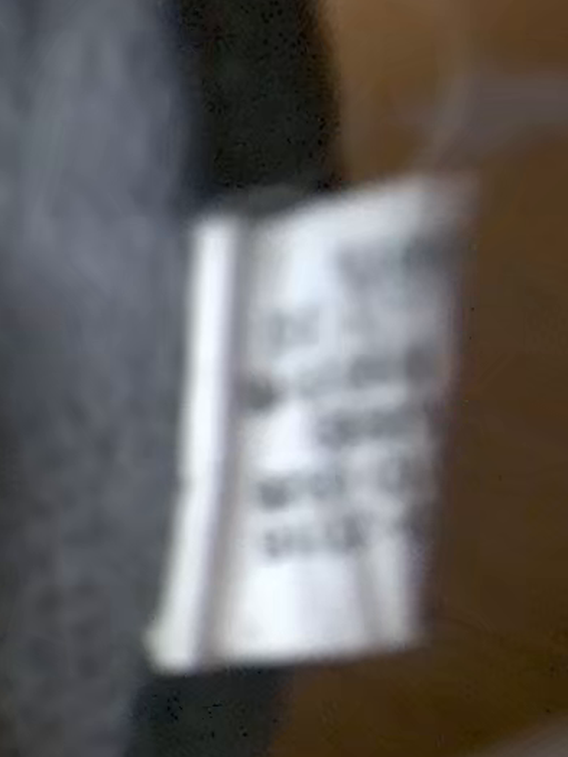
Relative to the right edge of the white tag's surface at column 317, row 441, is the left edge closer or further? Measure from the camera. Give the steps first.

Normal (right, down, forward): [0.57, -0.01, -0.82]
Result: closer

